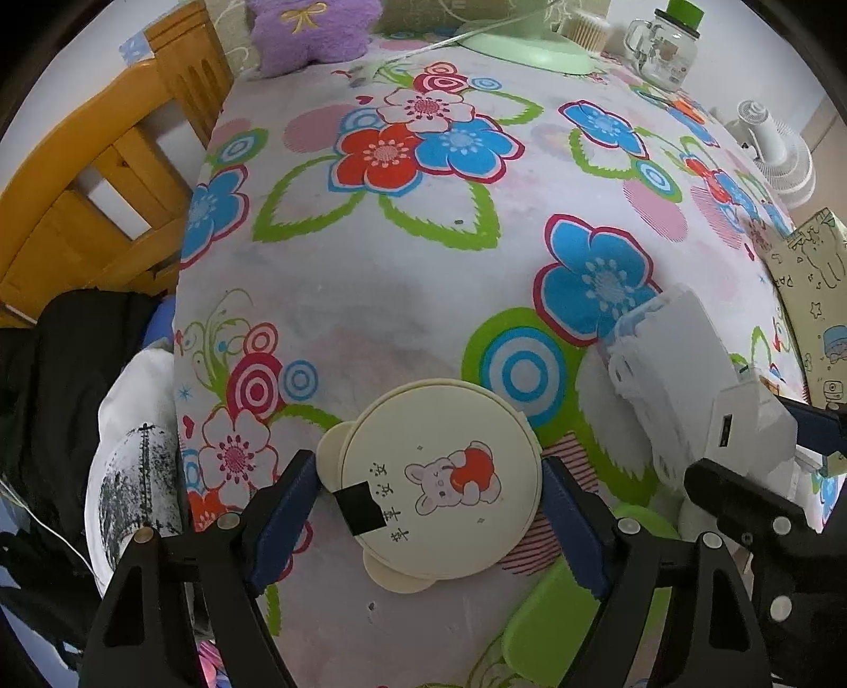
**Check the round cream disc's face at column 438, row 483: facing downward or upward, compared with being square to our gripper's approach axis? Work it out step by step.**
Normal (right, down, forward): (0.00, -0.33, -0.94)
Fingers: (0.00, -0.19, 0.98)
Result: Upward

